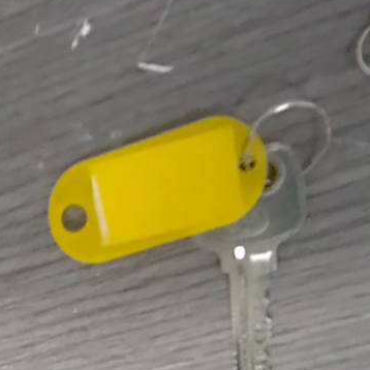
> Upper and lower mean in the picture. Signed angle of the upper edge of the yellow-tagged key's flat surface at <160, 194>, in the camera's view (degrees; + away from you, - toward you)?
4
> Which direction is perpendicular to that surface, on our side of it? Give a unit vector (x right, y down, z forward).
(0.01, -0.07, -1.00)
